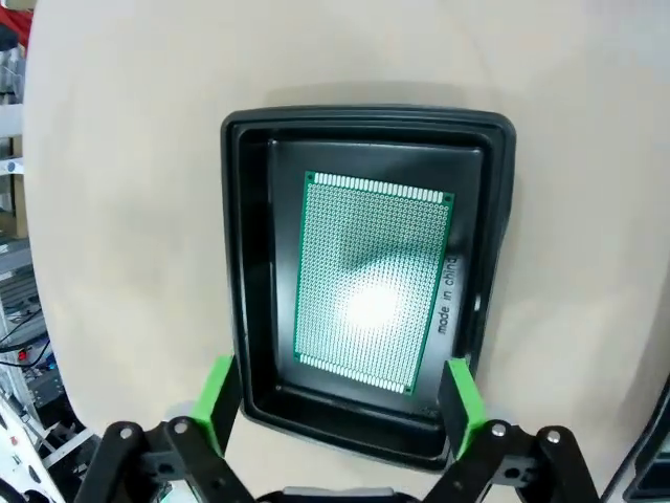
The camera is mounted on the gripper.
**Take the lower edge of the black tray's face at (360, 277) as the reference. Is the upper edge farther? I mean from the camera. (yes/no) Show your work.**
Normal (right, down, forward): (-0.36, 0.25, -0.90)
Result: No

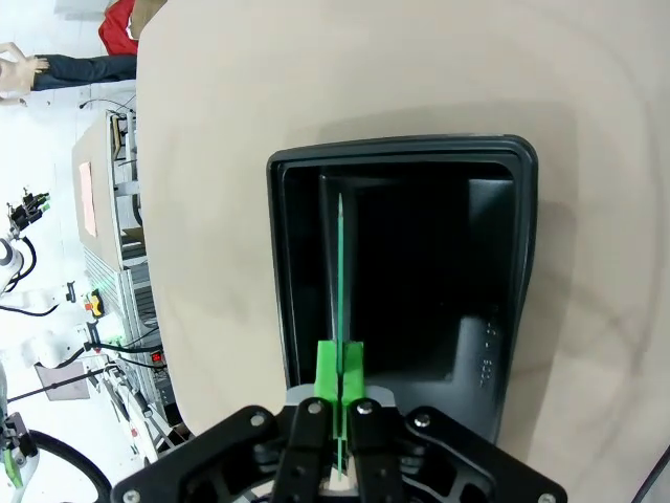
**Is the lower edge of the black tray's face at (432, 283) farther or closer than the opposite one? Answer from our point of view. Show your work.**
Normal (right, down, forward): (-0.67, 0.20, -0.72)
Result: Farther

